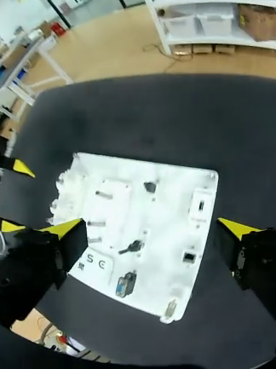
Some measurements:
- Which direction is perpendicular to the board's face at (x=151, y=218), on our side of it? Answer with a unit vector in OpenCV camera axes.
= [-0.38, -0.23, -0.89]
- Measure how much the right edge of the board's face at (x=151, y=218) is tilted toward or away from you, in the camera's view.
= 19° toward me
